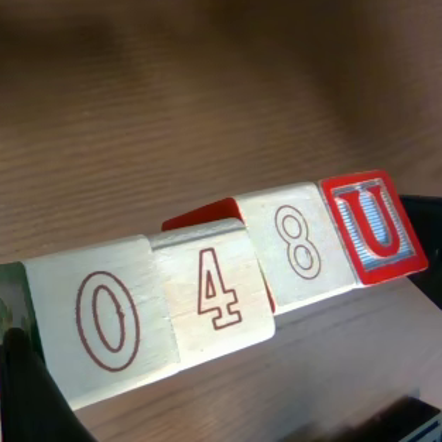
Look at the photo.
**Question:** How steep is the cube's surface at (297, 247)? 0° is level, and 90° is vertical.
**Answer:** 26°

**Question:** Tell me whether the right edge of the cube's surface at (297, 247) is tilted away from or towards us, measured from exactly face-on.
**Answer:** away

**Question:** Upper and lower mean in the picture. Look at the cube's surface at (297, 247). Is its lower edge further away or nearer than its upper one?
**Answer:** nearer

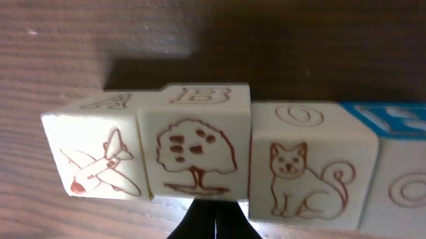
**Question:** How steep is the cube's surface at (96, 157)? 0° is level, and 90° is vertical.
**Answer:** 2°

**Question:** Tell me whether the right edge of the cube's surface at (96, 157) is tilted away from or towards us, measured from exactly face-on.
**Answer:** towards

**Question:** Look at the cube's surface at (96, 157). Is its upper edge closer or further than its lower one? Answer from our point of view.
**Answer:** closer

